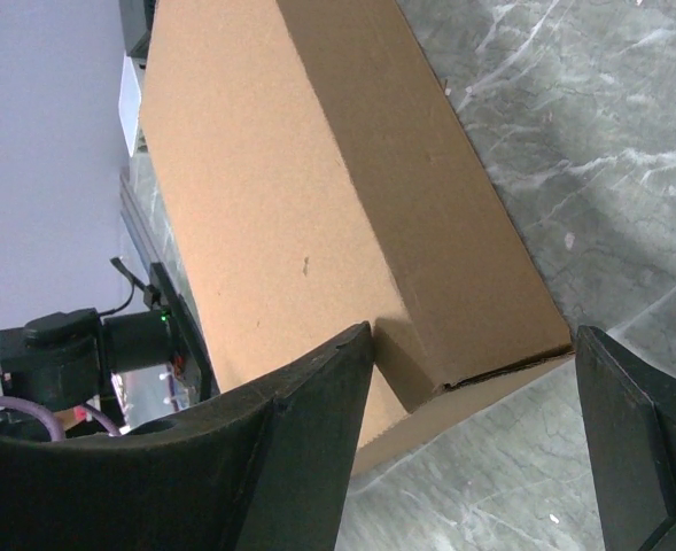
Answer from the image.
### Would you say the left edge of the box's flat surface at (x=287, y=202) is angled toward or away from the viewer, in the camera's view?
away

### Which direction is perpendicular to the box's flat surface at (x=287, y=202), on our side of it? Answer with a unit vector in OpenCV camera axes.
x=-0.87, y=0.12, z=-0.47

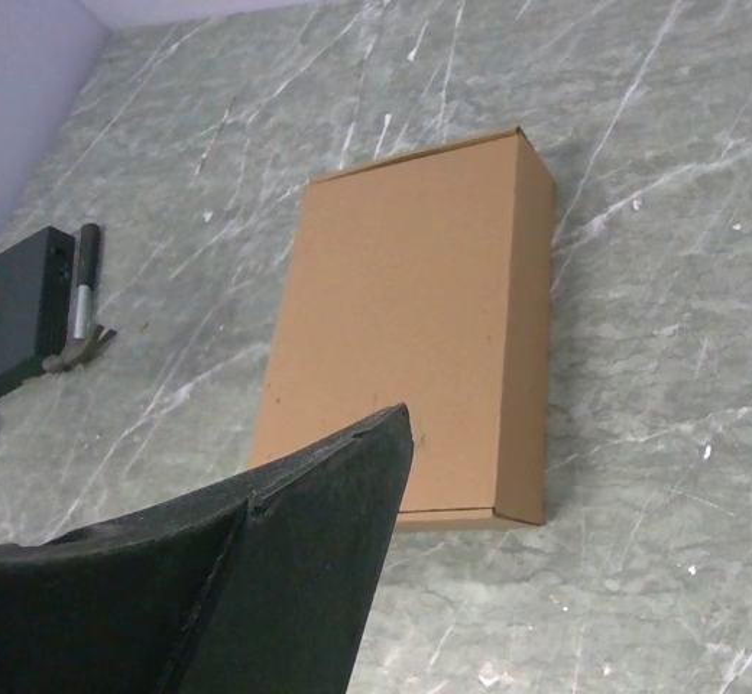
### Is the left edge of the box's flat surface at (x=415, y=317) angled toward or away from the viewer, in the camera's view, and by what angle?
away by 37°

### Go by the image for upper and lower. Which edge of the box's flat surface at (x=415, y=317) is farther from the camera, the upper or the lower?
upper

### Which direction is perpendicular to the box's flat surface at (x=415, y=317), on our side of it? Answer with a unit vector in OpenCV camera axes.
x=-0.60, y=-0.35, z=-0.72

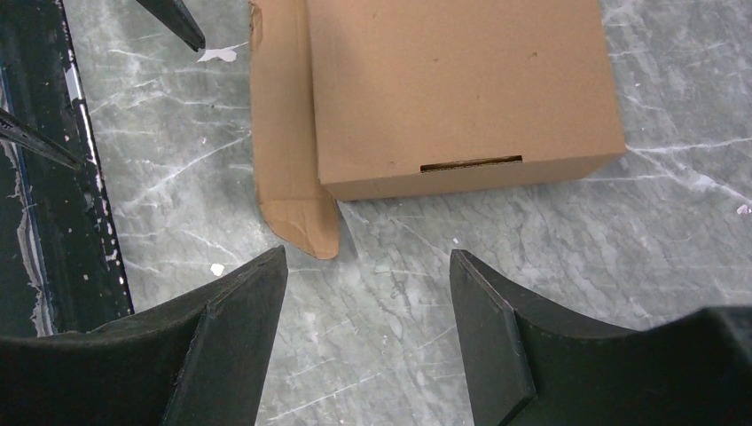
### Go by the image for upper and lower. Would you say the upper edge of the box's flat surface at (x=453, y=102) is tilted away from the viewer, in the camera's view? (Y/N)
Y

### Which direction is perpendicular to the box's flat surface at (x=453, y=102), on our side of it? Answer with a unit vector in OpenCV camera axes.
x=-0.08, y=-0.13, z=-0.99

